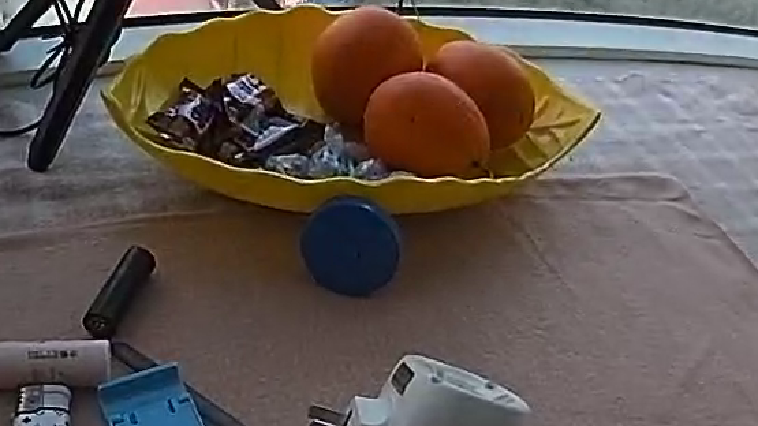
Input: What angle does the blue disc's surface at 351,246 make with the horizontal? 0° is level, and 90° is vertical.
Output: 79°
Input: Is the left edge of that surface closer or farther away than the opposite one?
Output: farther away
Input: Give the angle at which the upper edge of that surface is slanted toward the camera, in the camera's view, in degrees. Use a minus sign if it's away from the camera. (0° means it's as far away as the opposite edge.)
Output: 24
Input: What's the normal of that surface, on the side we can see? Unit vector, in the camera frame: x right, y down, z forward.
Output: x=-0.13, y=0.37, z=-0.92
